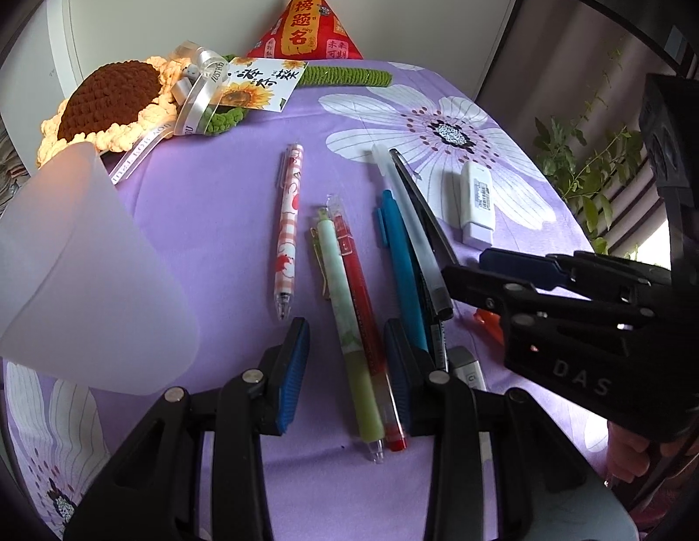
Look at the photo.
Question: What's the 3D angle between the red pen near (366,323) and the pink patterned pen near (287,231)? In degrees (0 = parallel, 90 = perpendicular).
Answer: 8 deg

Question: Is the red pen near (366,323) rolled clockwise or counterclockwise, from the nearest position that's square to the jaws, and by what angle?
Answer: 17 deg counterclockwise

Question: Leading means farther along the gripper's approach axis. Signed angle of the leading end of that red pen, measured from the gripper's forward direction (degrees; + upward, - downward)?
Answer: 46

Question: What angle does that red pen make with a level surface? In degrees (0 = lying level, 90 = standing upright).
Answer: 0 deg

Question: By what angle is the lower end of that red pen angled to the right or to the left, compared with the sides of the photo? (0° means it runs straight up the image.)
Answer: 14 deg to the right

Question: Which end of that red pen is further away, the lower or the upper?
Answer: the upper end

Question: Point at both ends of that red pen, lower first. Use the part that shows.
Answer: (398,451) and (334,194)

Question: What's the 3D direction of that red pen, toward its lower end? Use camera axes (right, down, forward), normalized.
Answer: (0.21, 0.88, -0.42)

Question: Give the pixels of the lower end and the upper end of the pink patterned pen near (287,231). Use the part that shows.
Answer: (283,320) and (296,144)

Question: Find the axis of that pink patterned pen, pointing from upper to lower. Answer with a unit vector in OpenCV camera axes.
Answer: (0.07, 0.89, -0.45)

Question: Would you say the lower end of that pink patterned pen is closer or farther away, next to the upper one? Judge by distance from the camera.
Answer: closer

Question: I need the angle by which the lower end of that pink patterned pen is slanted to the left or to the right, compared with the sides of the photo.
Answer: 4 deg to the left

